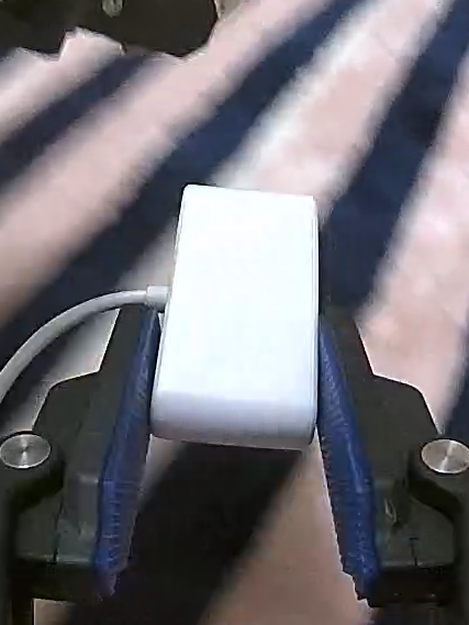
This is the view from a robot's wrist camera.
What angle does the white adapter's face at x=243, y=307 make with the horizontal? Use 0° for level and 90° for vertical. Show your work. Normal (right, down, forward): x=0.06, y=-0.52, z=-0.85
Up: x=0.04, y=-0.63, z=-0.78
Result: 7°.
